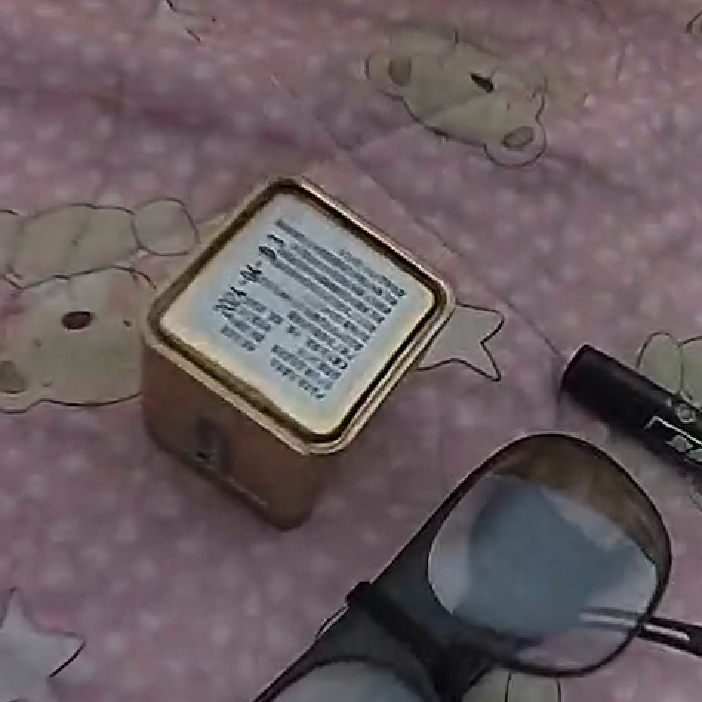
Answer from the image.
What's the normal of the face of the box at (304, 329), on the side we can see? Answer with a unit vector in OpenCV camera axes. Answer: x=0.20, y=-0.40, z=-0.89
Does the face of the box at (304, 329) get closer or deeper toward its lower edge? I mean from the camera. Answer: Closer
